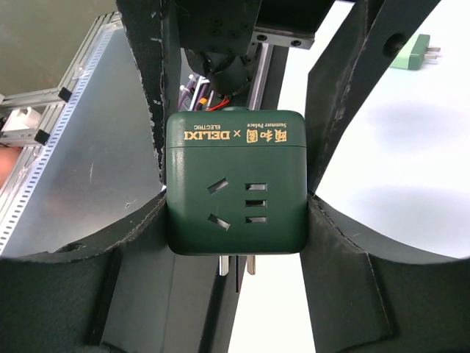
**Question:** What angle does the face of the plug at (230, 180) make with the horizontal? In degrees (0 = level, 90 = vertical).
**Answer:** 36 degrees

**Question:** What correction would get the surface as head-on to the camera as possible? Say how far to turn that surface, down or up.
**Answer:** turn it 4 degrees down

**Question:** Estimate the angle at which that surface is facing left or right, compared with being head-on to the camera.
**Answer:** 1 degree left

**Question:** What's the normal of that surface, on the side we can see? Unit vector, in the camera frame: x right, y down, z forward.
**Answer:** (0.00, -0.07, -1.00)

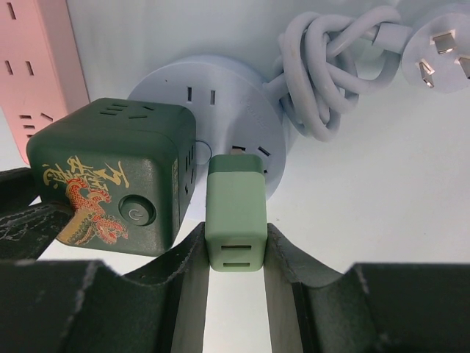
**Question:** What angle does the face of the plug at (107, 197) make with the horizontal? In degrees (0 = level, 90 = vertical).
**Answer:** 5 degrees

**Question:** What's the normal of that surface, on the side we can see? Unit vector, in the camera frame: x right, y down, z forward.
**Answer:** (-0.09, 0.51, -0.86)

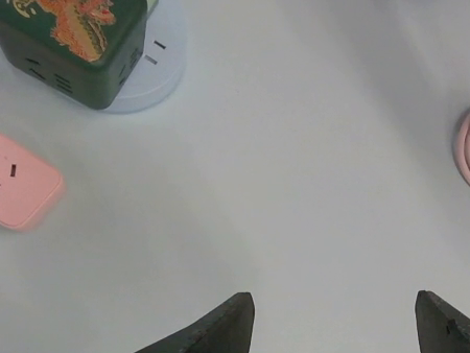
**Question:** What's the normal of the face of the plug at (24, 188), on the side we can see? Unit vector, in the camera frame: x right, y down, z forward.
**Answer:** (0.22, -0.22, -0.95)

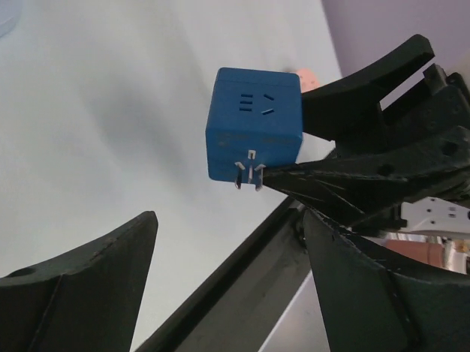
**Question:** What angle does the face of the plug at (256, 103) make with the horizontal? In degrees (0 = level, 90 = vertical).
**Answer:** 50 degrees

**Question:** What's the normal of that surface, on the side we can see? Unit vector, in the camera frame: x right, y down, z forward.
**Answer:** (0.04, -0.56, -0.83)

